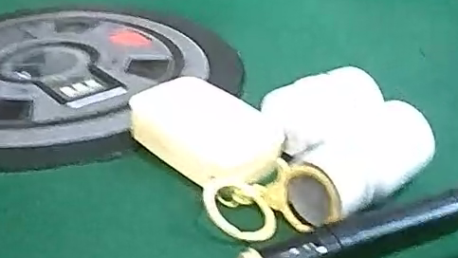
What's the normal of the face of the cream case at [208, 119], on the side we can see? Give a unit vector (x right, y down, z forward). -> (0.08, -0.83, -0.55)
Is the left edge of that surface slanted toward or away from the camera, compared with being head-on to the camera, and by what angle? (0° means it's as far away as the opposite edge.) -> 5 degrees toward
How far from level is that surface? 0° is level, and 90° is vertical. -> 4 degrees
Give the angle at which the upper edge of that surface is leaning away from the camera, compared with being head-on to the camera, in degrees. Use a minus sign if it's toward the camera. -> 57
